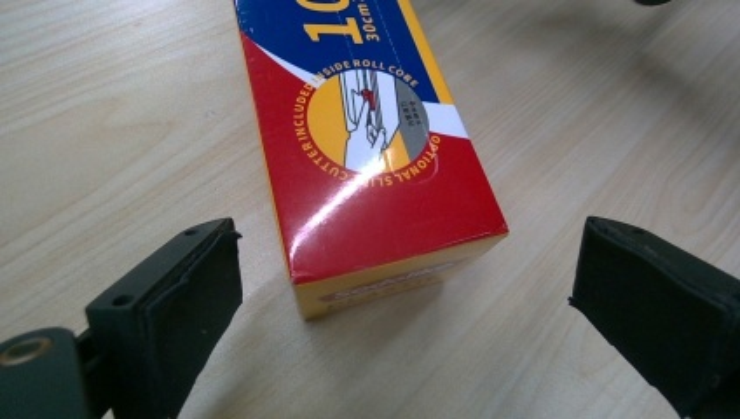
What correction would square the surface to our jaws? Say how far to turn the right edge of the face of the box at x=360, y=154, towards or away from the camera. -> turn it 9° towards the camera
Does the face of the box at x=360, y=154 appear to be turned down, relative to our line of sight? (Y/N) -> N
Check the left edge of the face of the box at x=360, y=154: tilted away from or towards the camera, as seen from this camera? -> towards
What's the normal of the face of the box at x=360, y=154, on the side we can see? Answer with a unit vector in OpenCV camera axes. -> [0.15, -0.37, -0.92]
